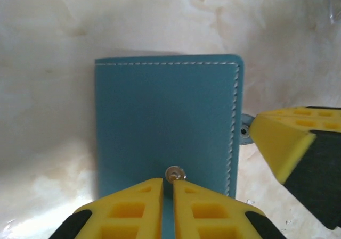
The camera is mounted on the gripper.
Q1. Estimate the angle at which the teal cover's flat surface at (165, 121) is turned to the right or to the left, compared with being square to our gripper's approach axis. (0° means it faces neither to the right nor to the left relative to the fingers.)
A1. 23° to the left

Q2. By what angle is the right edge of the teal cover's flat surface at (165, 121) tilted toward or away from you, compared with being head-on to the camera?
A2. 23° toward me

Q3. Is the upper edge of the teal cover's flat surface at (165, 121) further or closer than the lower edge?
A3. Closer

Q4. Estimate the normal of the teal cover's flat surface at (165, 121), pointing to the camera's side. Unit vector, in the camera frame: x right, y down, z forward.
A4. [-0.37, 0.15, -0.92]

